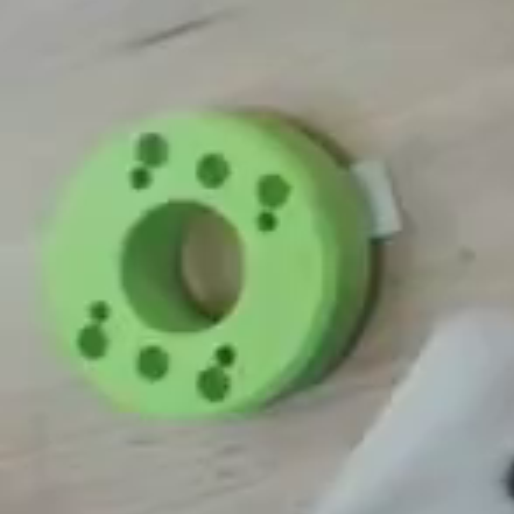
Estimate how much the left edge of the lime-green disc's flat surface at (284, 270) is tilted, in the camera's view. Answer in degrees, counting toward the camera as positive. -38
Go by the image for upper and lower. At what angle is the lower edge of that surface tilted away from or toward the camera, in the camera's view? 5° away
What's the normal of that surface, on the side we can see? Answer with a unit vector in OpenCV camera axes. x=-0.62, y=0.06, z=-0.78
